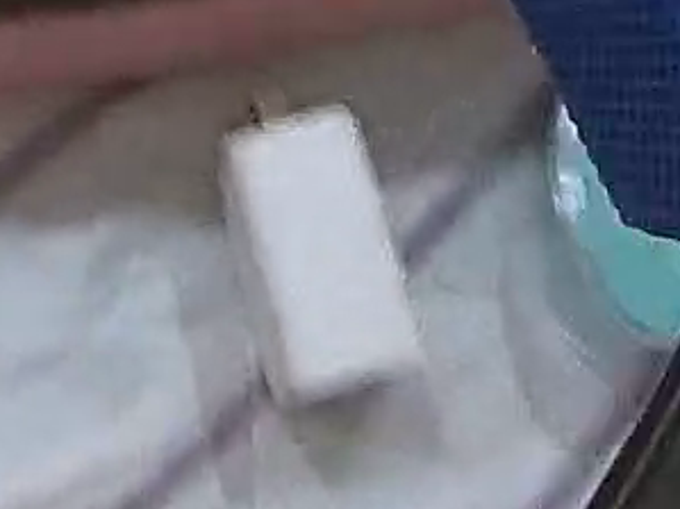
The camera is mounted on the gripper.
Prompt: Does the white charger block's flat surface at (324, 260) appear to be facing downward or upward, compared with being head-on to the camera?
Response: up

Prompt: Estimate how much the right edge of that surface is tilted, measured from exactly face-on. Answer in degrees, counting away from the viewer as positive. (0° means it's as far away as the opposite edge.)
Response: 8

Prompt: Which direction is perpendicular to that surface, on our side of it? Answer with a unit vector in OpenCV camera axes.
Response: [0.15, -0.18, -0.97]

